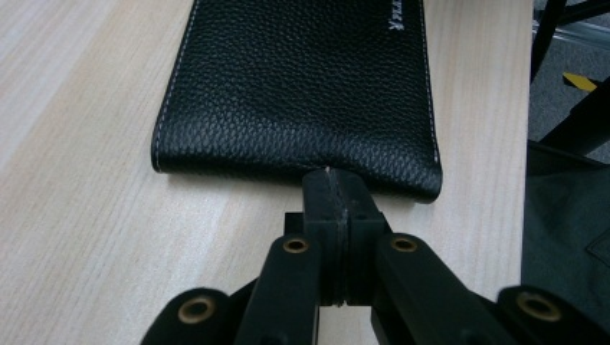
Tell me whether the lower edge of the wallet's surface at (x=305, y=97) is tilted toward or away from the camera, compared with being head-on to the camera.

toward

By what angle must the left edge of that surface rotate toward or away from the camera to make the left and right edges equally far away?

turn it 6 deg away from the camera

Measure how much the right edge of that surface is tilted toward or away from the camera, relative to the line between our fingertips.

5 deg away

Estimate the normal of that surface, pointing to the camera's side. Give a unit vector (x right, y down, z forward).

(0.08, -0.36, -0.93)

